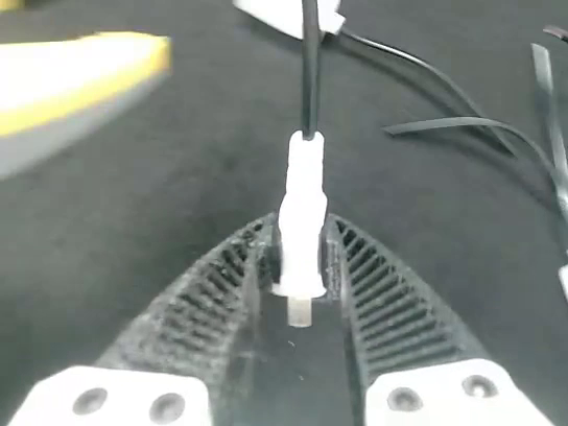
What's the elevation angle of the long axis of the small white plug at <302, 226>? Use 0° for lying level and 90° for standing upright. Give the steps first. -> Ends: lower <298, 326>; upper <307, 131>
Axis, upper to lower (right, down, forward): (-0.05, 0.99, -0.11)
Up: (0.00, -0.22, -0.98)
Result: 6 degrees
